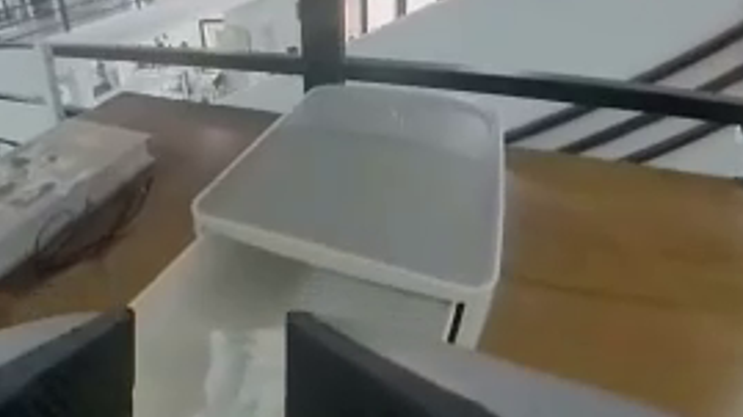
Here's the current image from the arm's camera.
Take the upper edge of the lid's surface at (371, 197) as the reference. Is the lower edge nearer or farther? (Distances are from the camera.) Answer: Nearer.
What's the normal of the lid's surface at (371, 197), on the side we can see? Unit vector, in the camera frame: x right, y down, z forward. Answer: (0.09, -0.77, -0.63)
